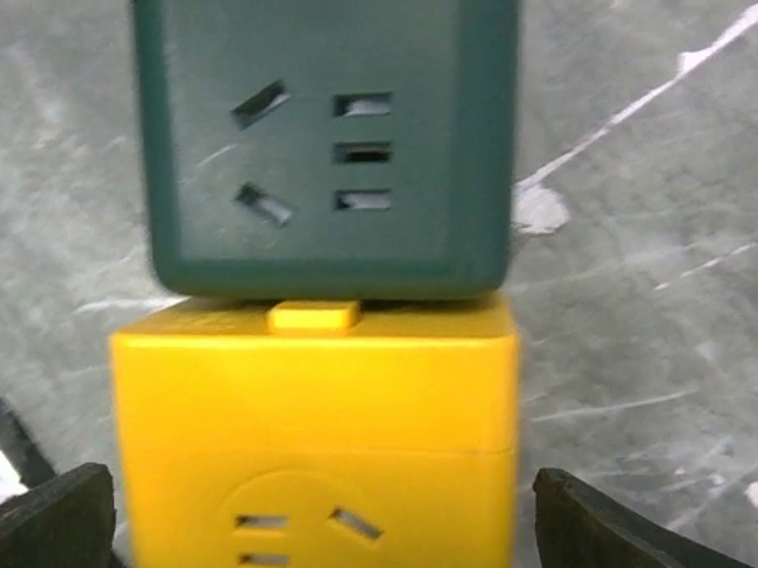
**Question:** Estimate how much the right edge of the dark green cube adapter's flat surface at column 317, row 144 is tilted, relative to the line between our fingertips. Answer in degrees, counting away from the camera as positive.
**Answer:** -8

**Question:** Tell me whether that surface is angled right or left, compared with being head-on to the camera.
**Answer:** Left

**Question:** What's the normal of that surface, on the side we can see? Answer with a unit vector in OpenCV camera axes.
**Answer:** x=-0.10, y=0.11, z=-0.99

